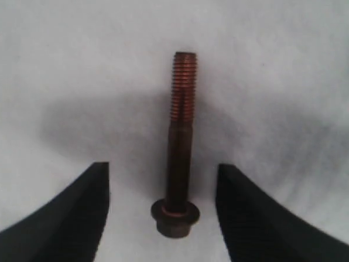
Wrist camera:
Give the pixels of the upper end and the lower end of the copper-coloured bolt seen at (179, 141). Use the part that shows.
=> (185, 52) and (173, 238)
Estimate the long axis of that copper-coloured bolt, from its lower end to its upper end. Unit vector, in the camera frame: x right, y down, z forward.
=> (0.06, -0.97, -0.24)
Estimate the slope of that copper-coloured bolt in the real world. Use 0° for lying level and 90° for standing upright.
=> 5 degrees
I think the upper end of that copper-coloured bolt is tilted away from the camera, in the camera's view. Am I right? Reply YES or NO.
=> NO
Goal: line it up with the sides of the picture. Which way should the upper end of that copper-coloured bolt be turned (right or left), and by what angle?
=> turn it left by 4 degrees
